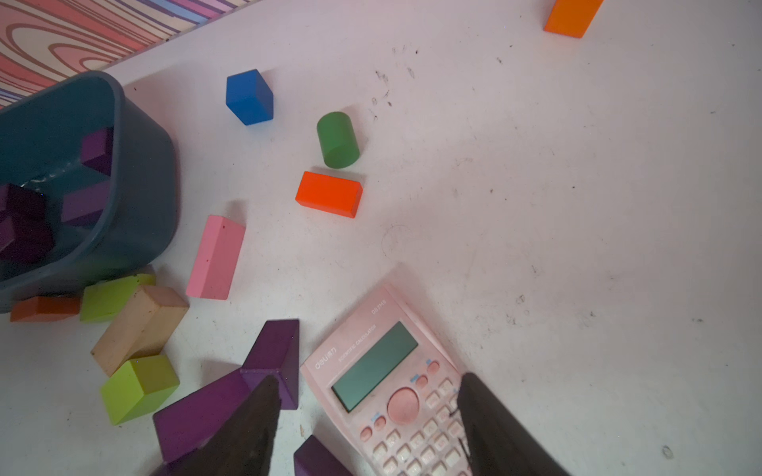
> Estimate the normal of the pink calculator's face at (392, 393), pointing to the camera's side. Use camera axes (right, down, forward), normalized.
x=-0.11, y=-0.20, z=-0.97
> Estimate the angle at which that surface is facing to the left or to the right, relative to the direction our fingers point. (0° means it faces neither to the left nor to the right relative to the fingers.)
Left by 11 degrees.
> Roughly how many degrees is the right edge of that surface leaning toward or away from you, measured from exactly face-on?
Toward by 4 degrees.
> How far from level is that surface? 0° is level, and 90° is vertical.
4 degrees.
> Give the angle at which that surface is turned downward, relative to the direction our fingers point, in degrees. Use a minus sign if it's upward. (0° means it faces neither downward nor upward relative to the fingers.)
-38
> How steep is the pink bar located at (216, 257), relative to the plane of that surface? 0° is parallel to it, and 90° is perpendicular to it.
2 degrees.
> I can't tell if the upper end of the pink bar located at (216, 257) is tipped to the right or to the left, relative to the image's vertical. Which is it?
Right.
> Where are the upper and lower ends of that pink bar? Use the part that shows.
(228, 218) and (204, 299)
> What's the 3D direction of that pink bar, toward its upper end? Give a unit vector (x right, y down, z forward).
x=0.17, y=-0.96, z=0.22
